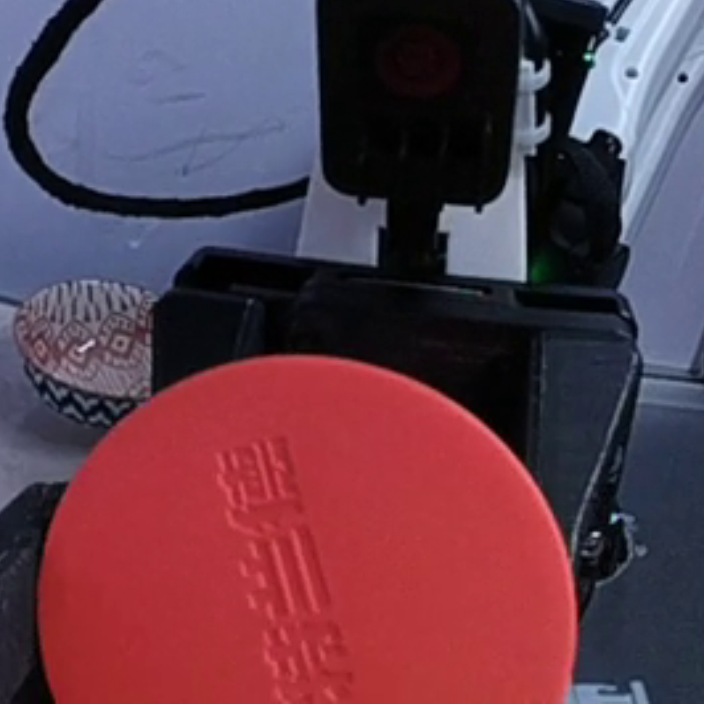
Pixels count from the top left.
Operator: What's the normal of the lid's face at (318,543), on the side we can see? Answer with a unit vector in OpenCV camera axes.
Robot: x=-0.13, y=-0.26, z=-0.96
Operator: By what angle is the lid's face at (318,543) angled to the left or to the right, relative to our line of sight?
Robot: 9° left.
